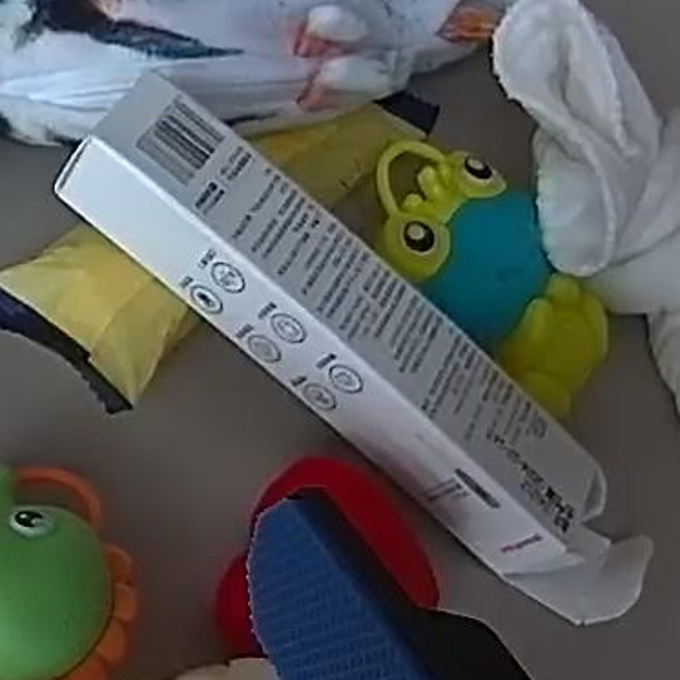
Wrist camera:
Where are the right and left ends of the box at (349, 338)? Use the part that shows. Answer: (585, 563) and (98, 122)
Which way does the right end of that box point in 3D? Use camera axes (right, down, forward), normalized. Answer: [0.75, 0.65, 0.17]
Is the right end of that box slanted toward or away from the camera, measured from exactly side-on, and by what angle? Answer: 11° away from the camera
